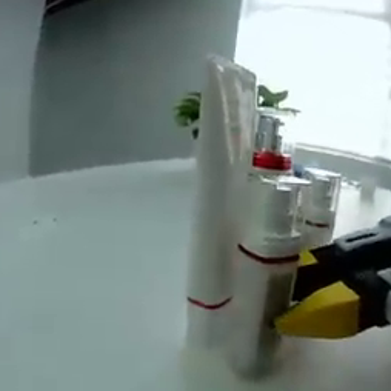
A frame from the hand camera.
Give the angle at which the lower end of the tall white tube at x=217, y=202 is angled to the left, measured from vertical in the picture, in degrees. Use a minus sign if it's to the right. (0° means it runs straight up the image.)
6
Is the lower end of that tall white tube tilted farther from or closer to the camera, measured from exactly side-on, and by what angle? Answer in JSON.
{"direction": "farther", "degrees": 12}
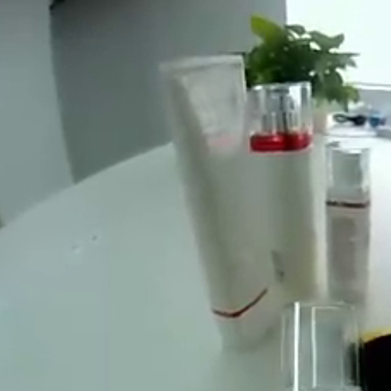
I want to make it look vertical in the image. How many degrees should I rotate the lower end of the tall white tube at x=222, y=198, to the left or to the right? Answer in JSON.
{"turn": "left", "degrees": 11}
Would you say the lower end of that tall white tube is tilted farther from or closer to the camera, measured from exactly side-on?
Farther
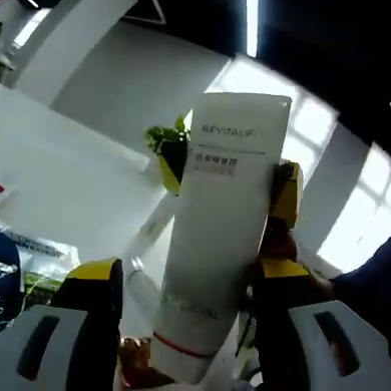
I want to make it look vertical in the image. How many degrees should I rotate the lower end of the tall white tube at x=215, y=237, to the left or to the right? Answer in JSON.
{"turn": "right", "degrees": 14}
